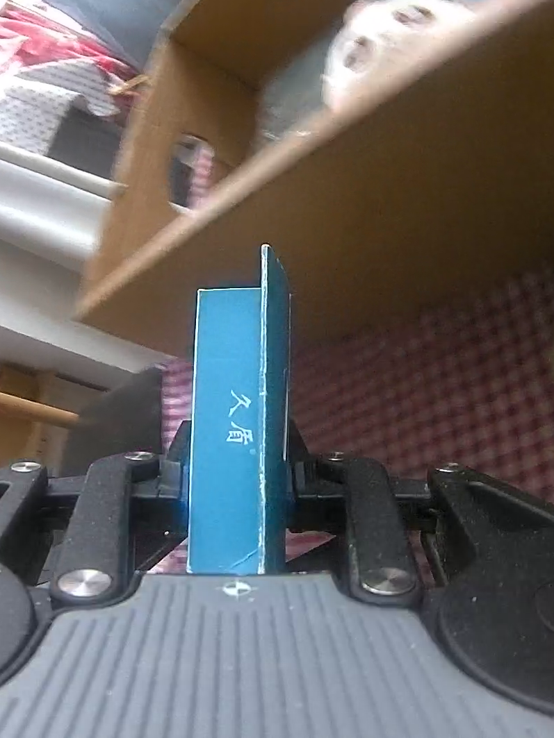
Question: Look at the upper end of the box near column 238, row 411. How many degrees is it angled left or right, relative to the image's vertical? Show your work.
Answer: Ends: upper column 239, row 244; lower column 238, row 576
Result: 0°

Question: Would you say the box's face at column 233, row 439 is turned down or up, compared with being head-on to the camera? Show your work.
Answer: Normal (right, down, forward): (-0.13, -0.31, -0.94)
Result: Up

